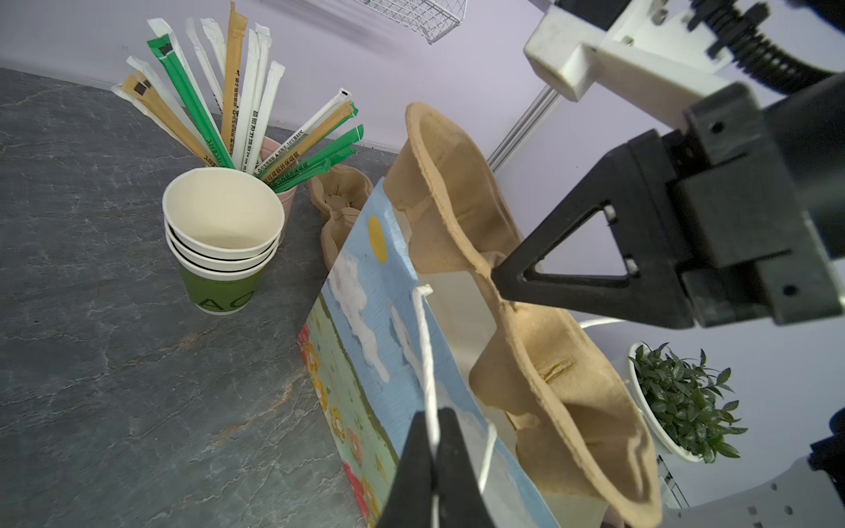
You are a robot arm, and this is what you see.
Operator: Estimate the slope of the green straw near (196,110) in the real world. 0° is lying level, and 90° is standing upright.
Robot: 66°
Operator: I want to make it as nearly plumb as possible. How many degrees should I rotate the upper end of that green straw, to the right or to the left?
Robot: turn it to the right by 24°
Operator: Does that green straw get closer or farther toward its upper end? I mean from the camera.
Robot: closer
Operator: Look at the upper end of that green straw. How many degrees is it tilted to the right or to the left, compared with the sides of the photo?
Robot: to the left by 29°
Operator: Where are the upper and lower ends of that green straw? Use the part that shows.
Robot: (156,36) and (229,169)
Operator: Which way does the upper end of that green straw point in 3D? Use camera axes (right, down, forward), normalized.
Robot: [0.09, -0.53, -0.84]
